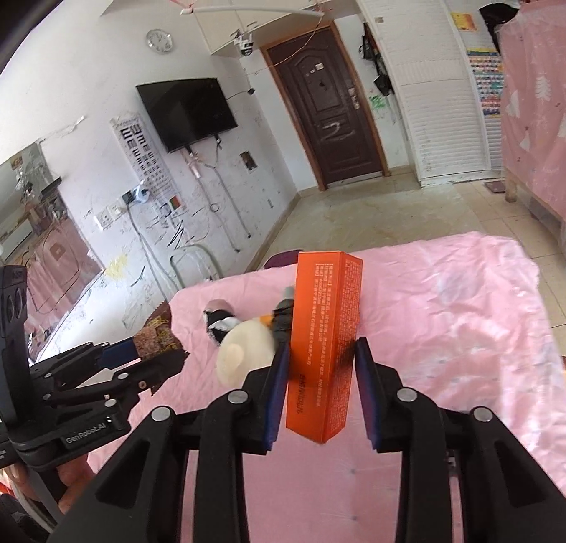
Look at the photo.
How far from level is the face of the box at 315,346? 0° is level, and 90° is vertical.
43 deg

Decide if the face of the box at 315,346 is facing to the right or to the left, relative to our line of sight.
Left

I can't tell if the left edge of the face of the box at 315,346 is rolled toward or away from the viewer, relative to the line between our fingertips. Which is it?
Away

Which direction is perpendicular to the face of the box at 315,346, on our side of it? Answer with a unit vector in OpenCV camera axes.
(-0.60, -0.13, -0.79)

